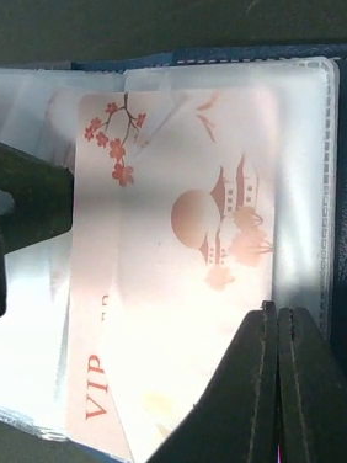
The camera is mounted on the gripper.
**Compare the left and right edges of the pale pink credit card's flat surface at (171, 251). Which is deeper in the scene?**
the left edge

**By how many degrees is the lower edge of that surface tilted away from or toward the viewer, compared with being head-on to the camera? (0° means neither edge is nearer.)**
away from the viewer by 8°

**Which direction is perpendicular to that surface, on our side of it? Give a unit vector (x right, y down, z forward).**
(-0.57, 0.07, -0.82)

